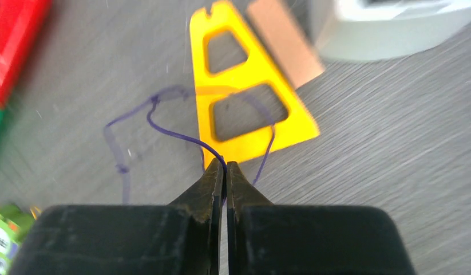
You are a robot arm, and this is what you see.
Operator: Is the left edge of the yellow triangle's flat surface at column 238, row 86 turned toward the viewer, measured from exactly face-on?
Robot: no
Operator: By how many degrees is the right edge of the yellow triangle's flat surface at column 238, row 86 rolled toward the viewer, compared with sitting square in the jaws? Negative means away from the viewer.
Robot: 11
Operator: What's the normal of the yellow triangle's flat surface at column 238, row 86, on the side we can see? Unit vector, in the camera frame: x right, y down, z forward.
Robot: x=-0.17, y=0.10, z=-0.98
